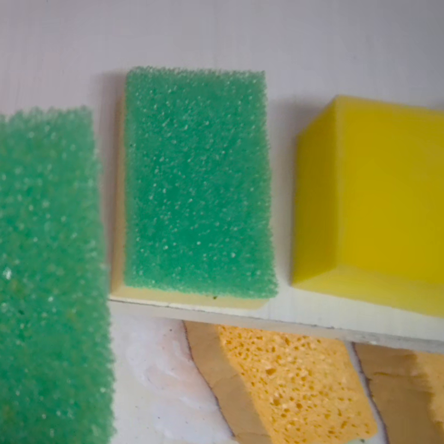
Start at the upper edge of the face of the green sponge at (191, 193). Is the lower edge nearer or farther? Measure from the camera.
nearer
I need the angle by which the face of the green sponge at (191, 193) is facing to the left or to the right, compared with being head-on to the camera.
right by 27 degrees
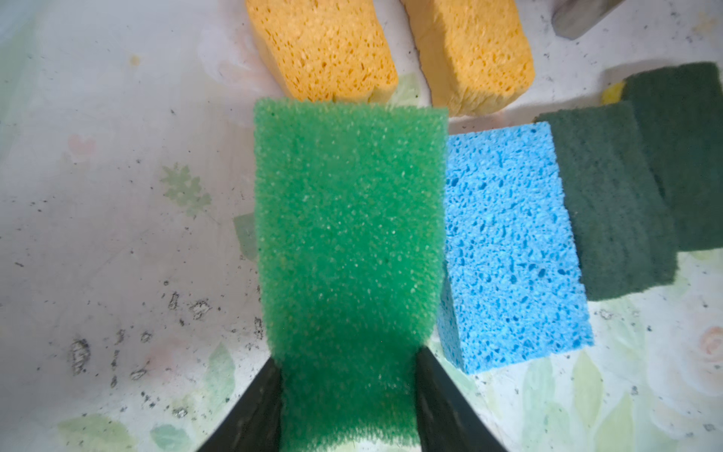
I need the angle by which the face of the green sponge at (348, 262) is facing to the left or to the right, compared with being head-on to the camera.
right by 8 degrees
